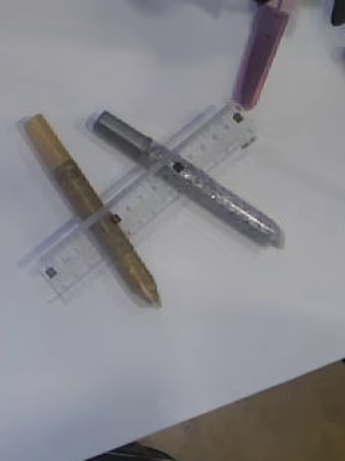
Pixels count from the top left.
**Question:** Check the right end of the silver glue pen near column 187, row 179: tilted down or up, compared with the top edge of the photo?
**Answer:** Down

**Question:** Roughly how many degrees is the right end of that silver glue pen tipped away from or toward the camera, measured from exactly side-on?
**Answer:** Away by 12°

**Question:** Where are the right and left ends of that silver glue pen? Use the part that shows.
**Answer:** column 284, row 243 and column 97, row 118

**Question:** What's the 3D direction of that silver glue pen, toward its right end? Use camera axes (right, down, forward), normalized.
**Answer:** [0.78, 0.58, 0.23]

